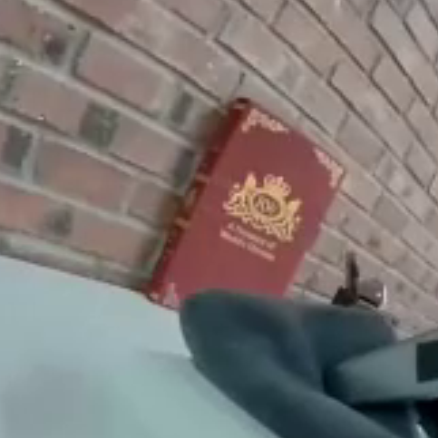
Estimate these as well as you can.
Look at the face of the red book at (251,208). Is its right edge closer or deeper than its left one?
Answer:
Deeper.
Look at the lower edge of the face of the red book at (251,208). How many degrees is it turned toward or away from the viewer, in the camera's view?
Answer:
9 degrees away.
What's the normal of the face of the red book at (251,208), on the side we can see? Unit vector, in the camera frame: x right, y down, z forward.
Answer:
[0.32, 0.17, -0.93]
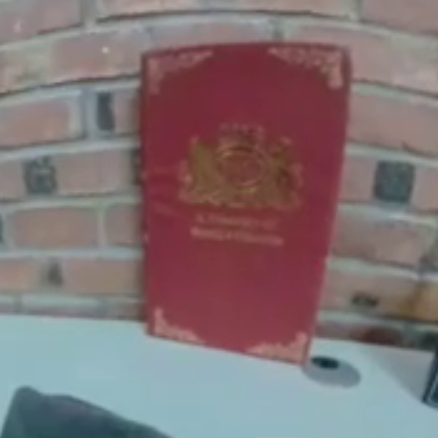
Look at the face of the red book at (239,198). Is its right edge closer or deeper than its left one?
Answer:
Closer.
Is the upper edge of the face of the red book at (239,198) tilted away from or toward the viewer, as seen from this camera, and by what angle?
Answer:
5 degrees toward.
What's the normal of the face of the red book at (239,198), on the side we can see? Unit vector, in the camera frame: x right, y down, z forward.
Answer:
[-0.23, 0.14, -0.96]
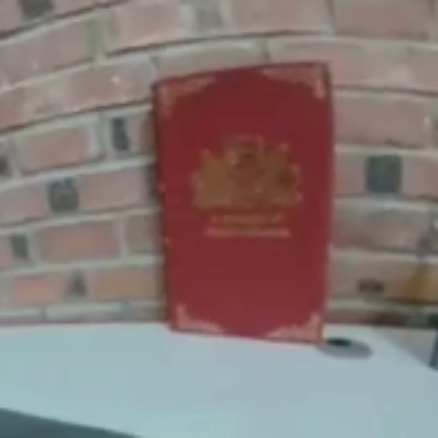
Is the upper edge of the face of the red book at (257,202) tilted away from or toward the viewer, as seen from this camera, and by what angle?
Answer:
4 degrees toward.
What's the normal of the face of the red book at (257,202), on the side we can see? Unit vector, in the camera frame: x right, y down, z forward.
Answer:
[-0.20, 0.11, -0.97]
